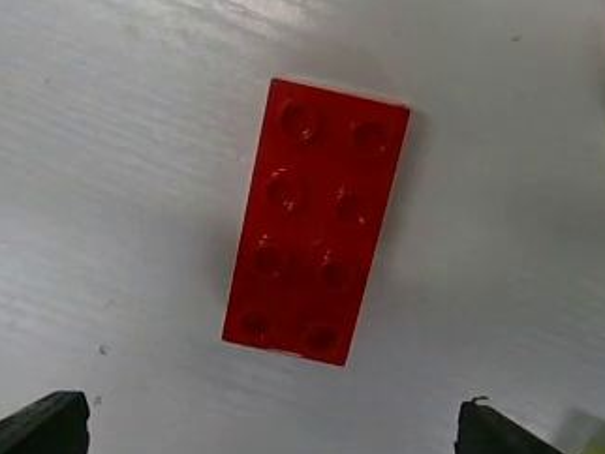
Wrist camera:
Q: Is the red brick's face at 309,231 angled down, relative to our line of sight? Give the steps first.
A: Normal (right, down, forward): [-0.02, 0.22, -0.97]
Result: yep
